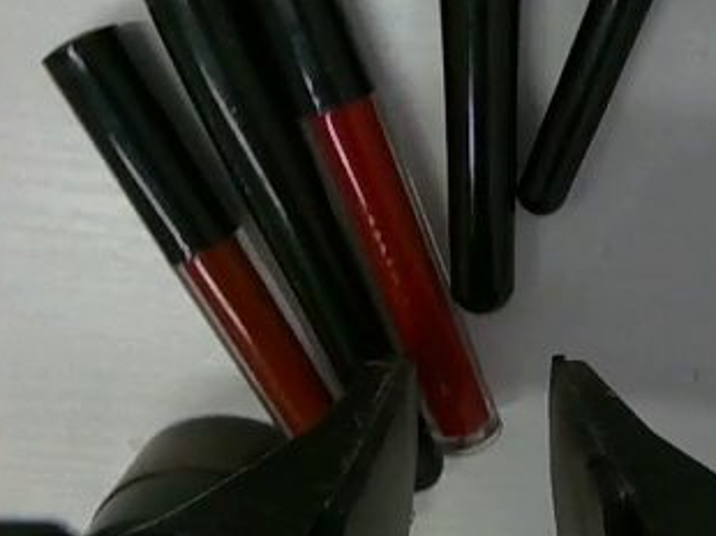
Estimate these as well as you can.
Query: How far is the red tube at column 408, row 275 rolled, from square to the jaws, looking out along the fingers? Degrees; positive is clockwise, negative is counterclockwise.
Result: -22
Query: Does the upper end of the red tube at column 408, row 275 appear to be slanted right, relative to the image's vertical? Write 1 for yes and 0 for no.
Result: 0
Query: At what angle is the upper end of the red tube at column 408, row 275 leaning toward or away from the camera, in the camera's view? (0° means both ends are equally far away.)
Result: Toward by 21 degrees.
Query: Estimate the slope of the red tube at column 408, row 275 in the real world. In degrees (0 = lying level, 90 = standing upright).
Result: 1 degree.
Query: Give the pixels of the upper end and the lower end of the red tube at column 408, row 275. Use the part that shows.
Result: column 335, row 107 and column 481, row 443
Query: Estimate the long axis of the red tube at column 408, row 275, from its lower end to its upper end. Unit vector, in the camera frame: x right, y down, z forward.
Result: x=-0.39, y=-0.87, z=-0.31
